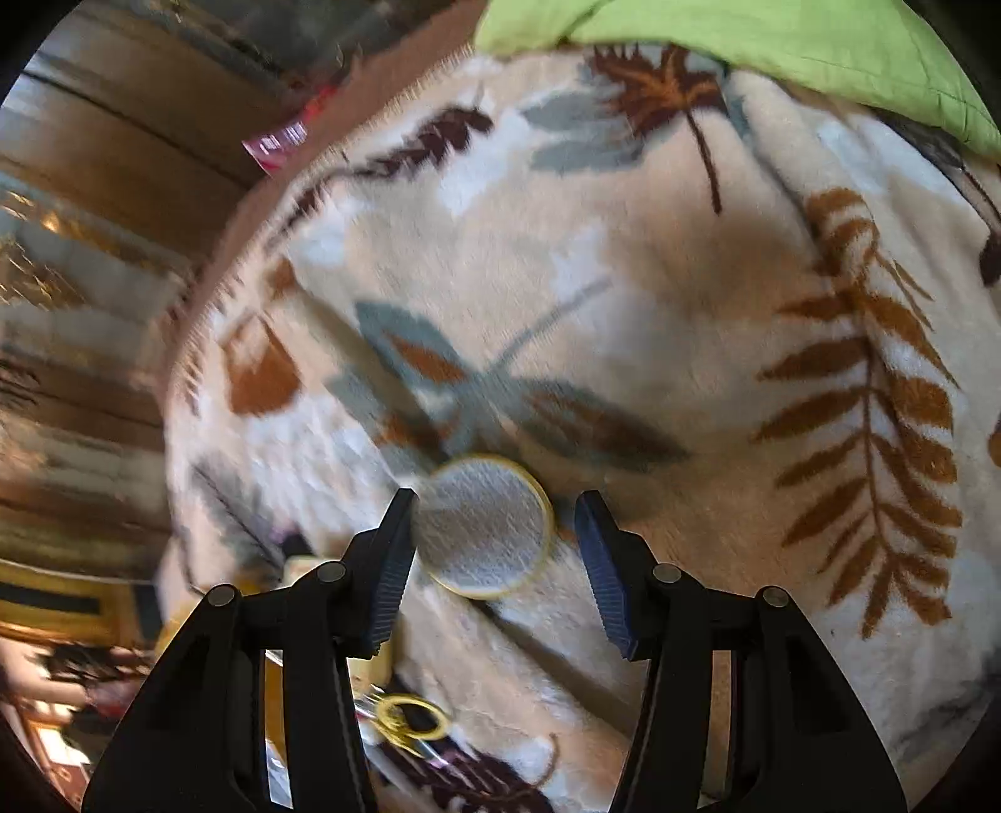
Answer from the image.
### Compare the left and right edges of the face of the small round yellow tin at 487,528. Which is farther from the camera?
left

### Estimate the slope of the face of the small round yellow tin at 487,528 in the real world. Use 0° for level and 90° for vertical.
12°

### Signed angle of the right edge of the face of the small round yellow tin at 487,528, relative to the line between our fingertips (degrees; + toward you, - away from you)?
16

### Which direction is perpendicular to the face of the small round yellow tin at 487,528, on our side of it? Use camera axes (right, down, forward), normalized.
[-0.26, -0.32, -0.91]

